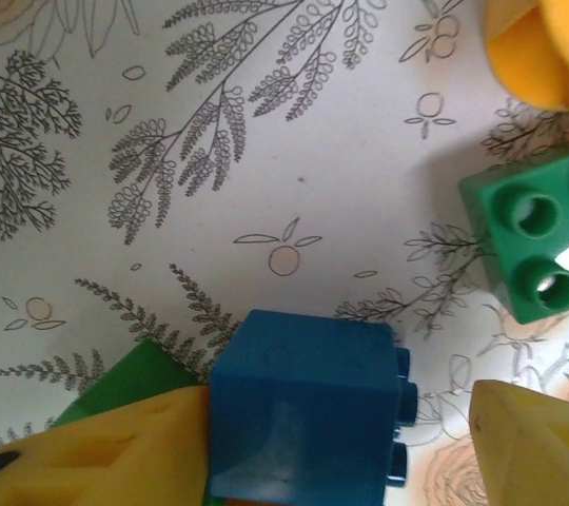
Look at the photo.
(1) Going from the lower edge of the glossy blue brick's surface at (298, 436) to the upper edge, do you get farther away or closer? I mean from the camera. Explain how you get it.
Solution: Normal (right, down, forward): (-0.19, 0.21, -0.96)
Result: closer
